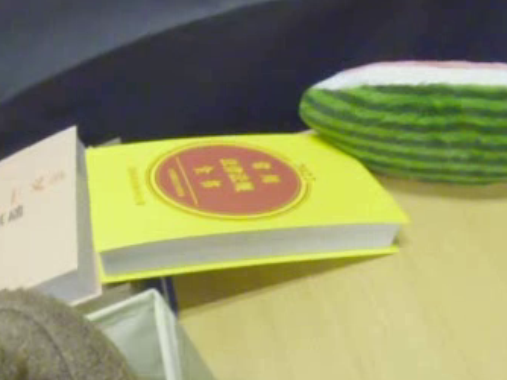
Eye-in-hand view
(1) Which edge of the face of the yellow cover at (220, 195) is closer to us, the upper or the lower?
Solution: lower
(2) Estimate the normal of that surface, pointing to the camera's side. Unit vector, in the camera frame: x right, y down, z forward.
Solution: (0.08, -0.83, -0.55)
